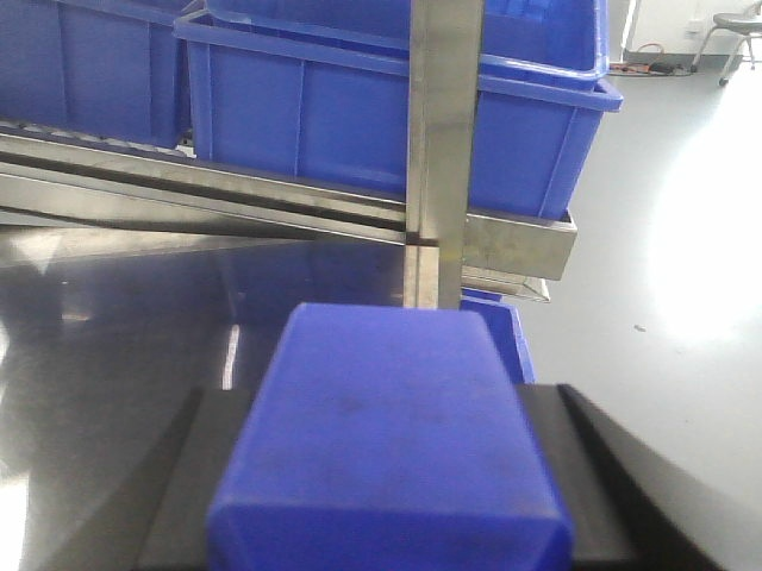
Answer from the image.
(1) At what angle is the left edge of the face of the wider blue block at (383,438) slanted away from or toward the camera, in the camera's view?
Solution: 1 deg toward
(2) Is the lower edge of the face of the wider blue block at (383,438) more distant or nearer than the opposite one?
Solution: nearer
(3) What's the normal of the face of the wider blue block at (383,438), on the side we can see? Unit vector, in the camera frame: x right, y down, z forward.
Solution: (0.01, -0.91, -0.42)
